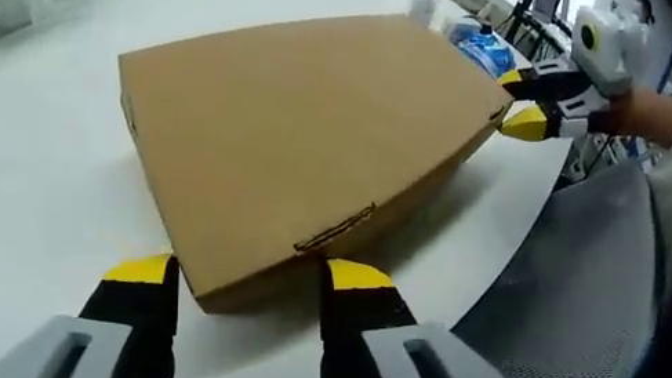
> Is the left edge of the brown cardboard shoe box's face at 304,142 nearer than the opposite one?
yes
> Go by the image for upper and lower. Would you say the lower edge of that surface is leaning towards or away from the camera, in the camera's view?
towards
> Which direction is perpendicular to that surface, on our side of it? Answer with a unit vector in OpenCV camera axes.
(0.28, -0.52, -0.81)
